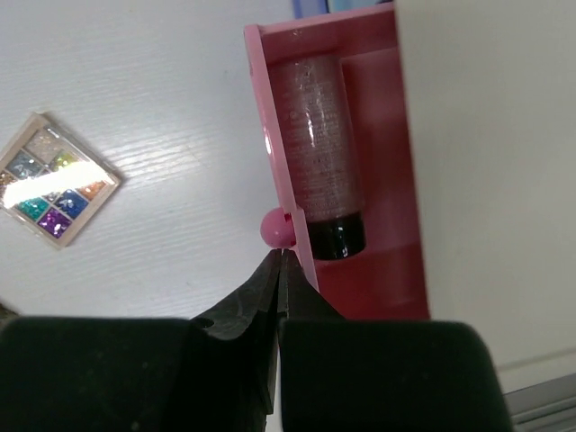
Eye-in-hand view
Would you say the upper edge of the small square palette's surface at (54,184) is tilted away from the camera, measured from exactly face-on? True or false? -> False
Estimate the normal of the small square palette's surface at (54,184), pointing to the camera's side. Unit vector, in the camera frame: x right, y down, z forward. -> [0.09, 0.22, -0.97]
